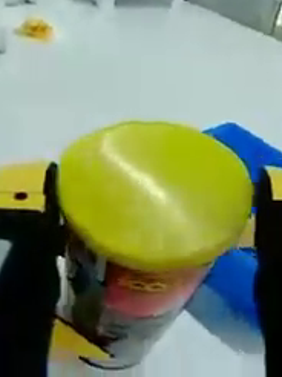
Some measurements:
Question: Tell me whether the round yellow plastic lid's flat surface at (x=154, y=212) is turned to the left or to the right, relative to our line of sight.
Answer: Right

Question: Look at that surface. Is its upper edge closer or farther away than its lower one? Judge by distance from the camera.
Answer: Farther away

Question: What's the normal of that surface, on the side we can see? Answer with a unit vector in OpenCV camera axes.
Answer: (0.12, -0.40, -0.91)

